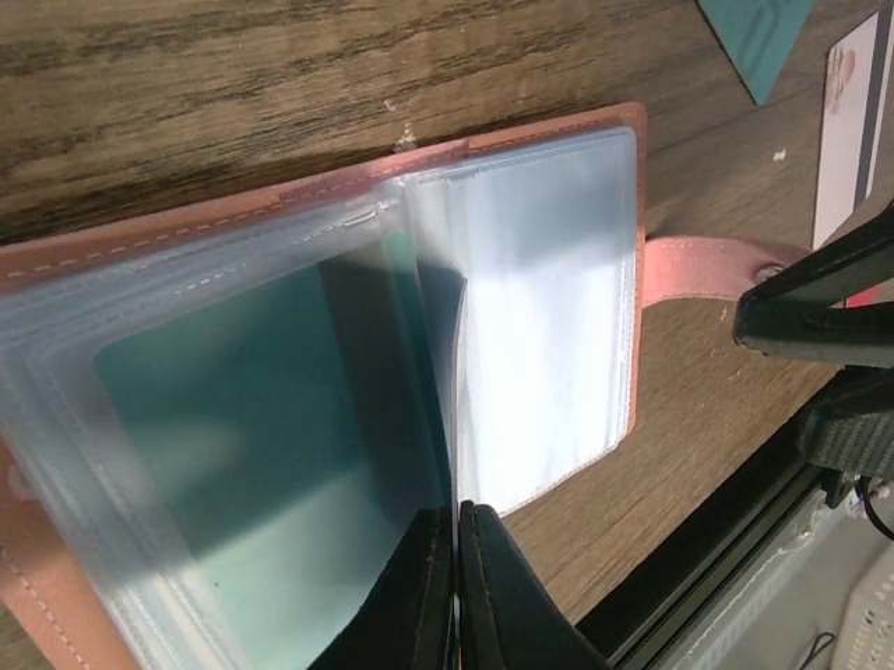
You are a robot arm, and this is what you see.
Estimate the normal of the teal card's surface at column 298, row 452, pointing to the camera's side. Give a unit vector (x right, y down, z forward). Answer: (0.64, 0.32, -0.70)
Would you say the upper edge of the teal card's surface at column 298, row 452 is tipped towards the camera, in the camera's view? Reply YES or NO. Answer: YES
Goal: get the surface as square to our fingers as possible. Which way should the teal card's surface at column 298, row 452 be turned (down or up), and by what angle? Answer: Turn it 1° up.
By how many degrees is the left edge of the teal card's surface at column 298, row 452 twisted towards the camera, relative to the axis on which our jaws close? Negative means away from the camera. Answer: 40
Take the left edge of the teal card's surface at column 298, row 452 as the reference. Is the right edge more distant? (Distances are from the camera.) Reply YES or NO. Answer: YES
